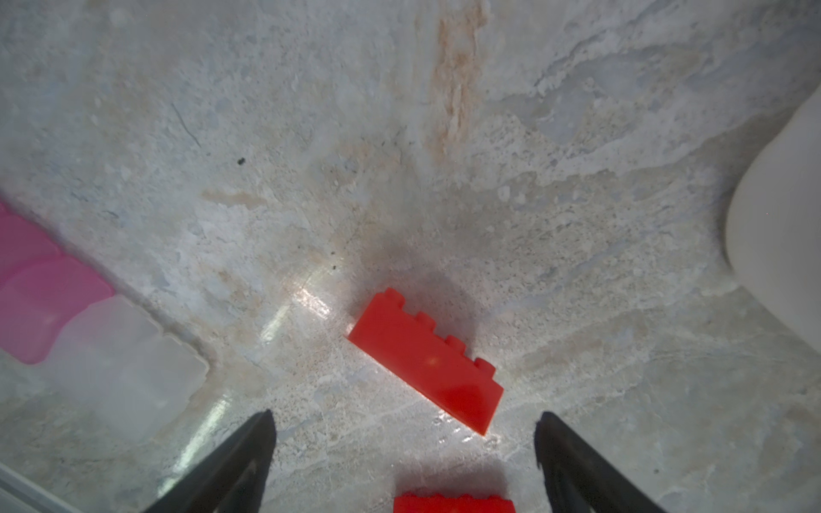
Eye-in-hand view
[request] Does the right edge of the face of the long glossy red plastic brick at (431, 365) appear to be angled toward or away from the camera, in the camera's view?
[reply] Away from the camera.
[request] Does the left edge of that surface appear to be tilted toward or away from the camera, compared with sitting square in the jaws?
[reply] Toward the camera.
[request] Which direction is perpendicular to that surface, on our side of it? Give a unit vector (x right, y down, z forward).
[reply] x=0.20, y=-0.10, z=-0.98
